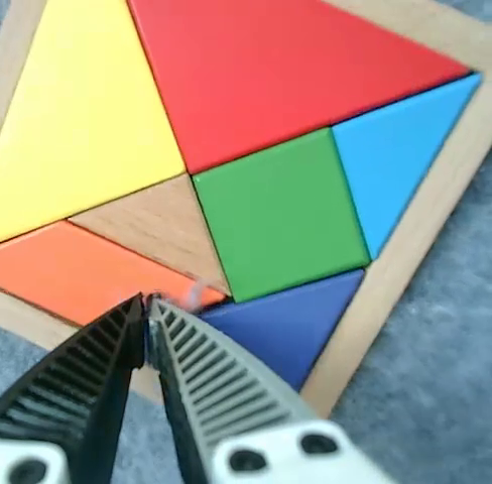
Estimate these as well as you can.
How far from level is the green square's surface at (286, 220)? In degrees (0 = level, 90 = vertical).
2 degrees
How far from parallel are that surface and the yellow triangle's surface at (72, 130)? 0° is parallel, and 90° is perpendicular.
2 degrees
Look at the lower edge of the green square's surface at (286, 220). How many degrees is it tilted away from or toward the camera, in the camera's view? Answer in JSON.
{"direction": "away", "degrees": 8}
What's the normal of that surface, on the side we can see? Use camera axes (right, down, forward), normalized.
x=0.03, y=0.19, z=-0.98
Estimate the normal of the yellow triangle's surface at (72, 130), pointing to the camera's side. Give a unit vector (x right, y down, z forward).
x=0.00, y=0.17, z=-0.98
